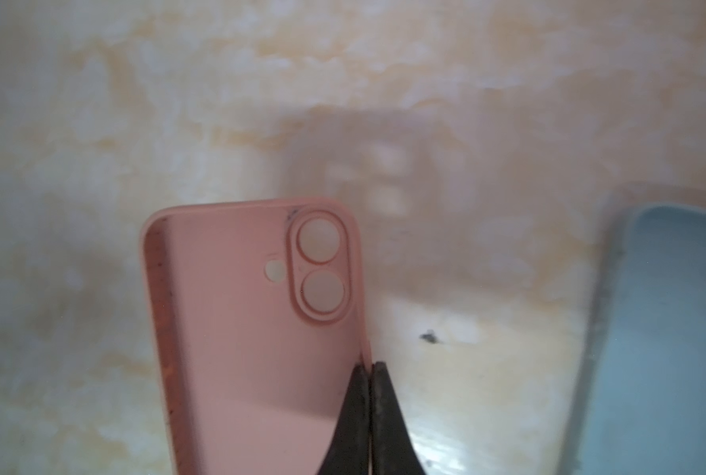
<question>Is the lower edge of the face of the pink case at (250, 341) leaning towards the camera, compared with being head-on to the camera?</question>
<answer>No</answer>
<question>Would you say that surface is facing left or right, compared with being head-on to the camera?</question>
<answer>Left</answer>
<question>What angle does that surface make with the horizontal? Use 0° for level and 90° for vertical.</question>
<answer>8 degrees</answer>
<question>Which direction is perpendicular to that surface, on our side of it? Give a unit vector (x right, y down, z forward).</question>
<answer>x=-0.13, y=0.12, z=-0.98</answer>
